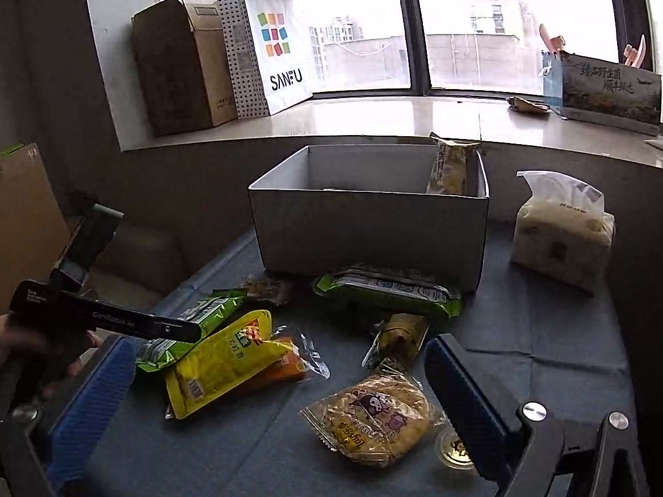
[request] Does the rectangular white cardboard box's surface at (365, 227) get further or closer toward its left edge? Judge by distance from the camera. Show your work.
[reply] Normal (right, down, forward): (-0.32, 0.50, -0.81)
Result: further
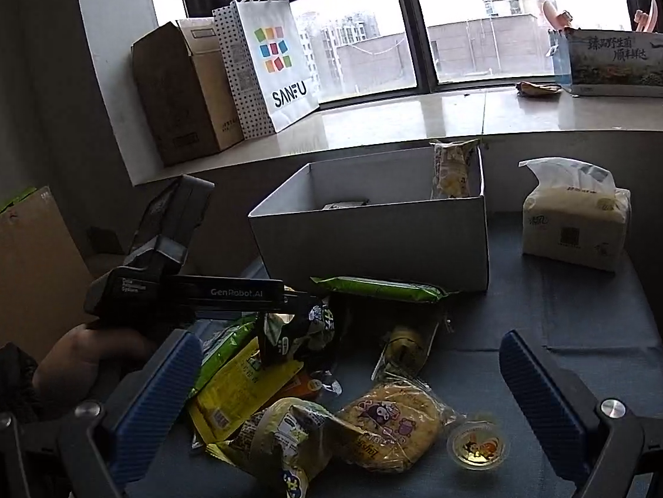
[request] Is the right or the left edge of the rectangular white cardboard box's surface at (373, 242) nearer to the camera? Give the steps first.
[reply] Normal (right, down, forward): (-0.33, 0.52, -0.79)
Result: right
